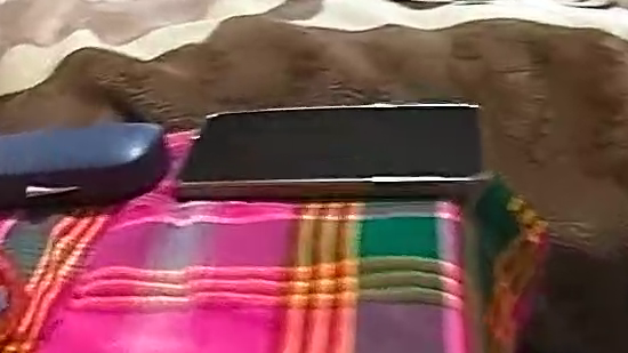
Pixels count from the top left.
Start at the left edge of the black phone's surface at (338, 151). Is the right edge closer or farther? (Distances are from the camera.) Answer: closer
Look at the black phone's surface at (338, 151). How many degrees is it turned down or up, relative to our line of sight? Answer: up by 56°
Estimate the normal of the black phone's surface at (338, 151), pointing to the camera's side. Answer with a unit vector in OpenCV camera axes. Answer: [-0.14, -0.81, -0.57]
